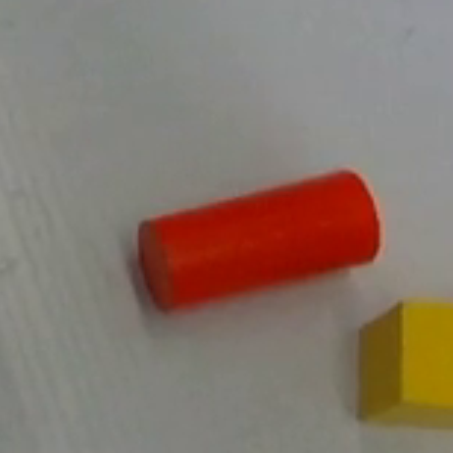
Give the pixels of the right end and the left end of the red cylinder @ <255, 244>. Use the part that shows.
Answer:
<378, 213> and <142, 273>
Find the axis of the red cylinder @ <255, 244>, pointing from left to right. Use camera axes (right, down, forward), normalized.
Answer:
x=0.93, y=-0.24, z=0.28
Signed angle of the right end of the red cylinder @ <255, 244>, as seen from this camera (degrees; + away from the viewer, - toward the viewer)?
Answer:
18
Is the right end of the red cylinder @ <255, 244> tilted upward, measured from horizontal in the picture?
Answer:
yes
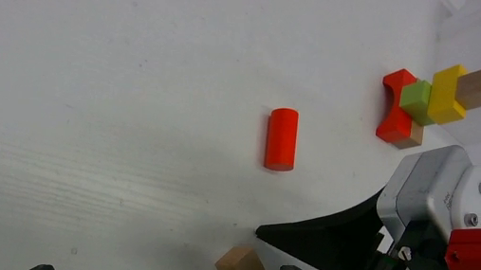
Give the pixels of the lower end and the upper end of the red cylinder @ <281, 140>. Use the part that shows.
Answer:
<279, 170> and <283, 108>
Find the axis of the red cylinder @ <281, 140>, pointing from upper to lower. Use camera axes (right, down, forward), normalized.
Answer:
x=-0.06, y=0.93, z=-0.36
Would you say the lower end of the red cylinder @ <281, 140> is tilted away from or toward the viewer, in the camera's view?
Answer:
toward
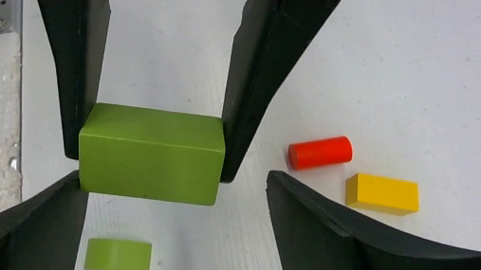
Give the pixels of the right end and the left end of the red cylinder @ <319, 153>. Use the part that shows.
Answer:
<352, 146> and <288, 160>
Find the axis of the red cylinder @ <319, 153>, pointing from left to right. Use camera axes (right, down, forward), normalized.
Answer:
x=0.96, y=-0.19, z=0.20
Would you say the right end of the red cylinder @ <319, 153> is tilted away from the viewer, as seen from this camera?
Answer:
yes
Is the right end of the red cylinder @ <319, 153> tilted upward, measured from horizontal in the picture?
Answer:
yes
